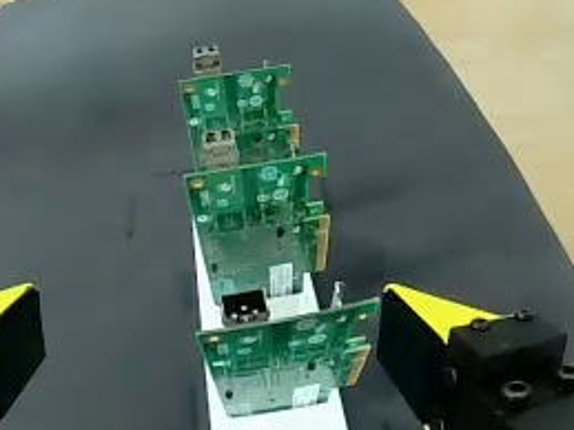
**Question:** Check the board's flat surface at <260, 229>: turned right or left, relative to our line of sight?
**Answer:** right

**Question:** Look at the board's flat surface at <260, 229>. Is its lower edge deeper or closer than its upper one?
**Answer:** deeper

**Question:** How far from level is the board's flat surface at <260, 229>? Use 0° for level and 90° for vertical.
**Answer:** 89°

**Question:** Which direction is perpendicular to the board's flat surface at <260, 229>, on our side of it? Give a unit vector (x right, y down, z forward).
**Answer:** [0.21, 0.76, -0.61]

